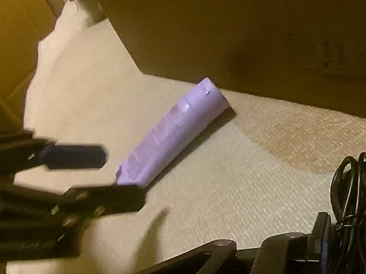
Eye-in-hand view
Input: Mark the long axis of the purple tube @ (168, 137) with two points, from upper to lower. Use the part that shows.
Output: (218, 89) and (122, 188)
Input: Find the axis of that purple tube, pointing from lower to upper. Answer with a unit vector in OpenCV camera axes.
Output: (0.71, -0.68, -0.18)
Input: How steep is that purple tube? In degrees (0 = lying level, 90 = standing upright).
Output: 10°.
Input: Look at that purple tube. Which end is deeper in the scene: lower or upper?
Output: Lower.
